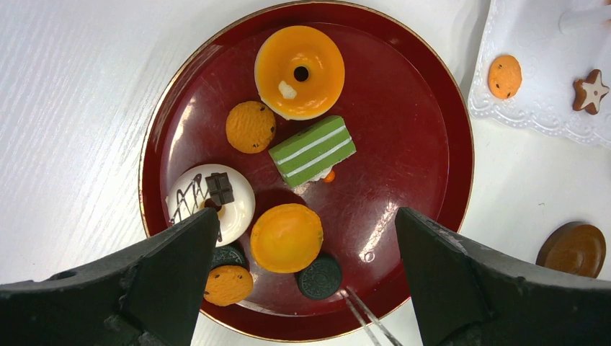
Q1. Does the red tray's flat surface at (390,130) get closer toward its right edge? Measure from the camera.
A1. no

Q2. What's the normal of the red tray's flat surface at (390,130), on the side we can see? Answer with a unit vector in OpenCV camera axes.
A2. x=0.26, y=0.21, z=-0.94

